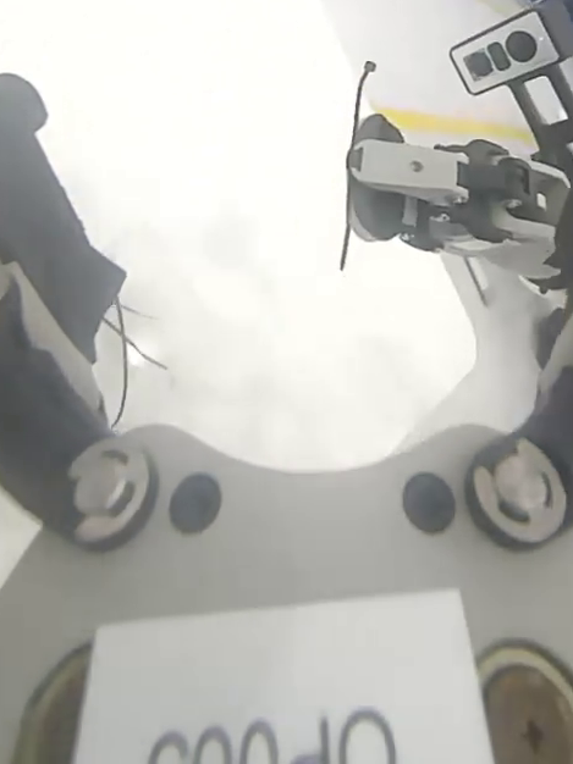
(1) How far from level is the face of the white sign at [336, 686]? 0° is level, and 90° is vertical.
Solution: 53°
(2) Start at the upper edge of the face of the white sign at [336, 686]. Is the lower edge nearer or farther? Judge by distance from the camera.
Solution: Nearer
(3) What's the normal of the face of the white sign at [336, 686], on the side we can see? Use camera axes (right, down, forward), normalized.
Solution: x=-0.11, y=-0.55, z=-0.83
